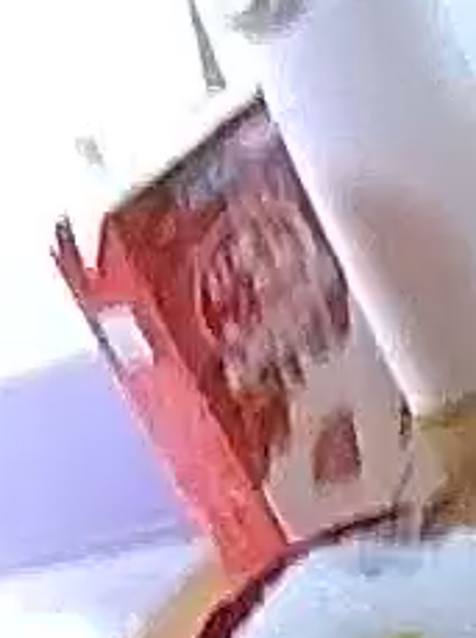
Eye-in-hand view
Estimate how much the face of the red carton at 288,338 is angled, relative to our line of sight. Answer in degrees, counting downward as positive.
-2
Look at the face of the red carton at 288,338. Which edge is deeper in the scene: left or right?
Right
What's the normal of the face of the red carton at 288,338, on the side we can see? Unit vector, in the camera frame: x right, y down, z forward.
x=0.53, y=-0.04, z=-0.85
